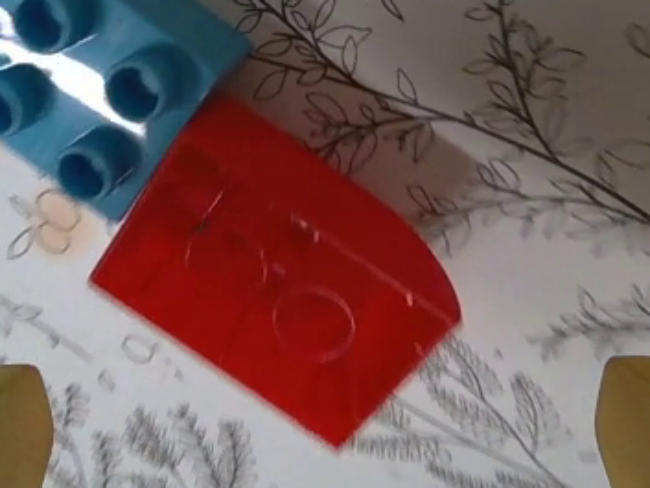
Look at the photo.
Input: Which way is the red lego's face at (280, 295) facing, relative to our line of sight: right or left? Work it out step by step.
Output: Normal (right, down, forward): [-0.22, 0.44, -0.87]
Result: left
